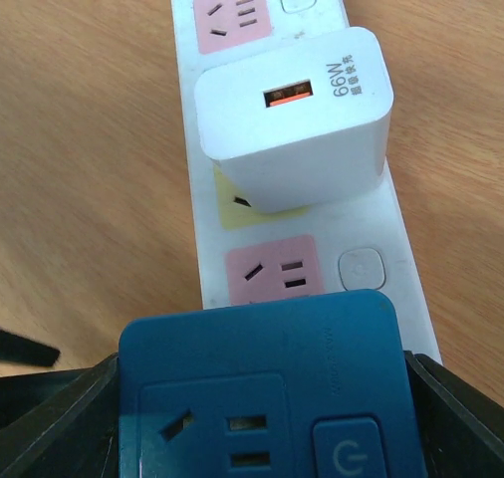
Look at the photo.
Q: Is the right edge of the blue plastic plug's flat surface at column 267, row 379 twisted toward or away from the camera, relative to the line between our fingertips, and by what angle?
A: toward the camera by 9°
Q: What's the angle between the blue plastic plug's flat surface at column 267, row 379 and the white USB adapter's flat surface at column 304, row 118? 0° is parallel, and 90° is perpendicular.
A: 7°
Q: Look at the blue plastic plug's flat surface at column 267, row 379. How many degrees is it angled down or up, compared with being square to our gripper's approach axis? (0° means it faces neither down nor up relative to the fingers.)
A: up by 41°
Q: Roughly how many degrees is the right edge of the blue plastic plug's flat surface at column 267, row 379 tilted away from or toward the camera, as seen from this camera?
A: toward the camera by 9°
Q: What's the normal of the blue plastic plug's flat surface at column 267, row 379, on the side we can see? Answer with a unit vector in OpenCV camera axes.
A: x=-0.20, y=-0.26, z=-0.95
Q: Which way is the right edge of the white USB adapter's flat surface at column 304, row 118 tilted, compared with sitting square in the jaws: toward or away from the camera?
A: toward the camera
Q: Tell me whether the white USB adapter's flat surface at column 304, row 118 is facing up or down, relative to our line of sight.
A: up
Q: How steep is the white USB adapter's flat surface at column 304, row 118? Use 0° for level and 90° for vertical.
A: 6°
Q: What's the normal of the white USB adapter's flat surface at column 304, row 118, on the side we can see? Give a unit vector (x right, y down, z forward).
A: x=-0.24, y=-0.15, z=-0.96
